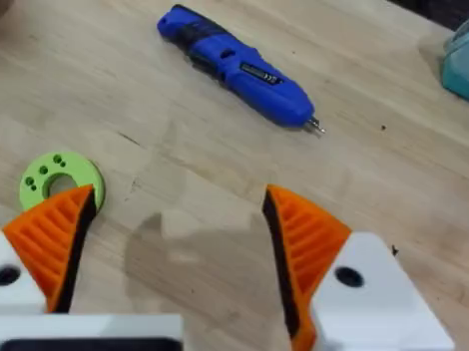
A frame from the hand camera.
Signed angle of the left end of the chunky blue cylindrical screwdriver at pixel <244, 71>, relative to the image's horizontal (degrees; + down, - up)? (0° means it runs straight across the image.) -38
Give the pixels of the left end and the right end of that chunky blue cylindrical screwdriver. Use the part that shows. <166, 9> and <322, 133>
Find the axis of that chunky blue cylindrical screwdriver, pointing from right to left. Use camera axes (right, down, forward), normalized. (-0.75, -0.66, 0.02)
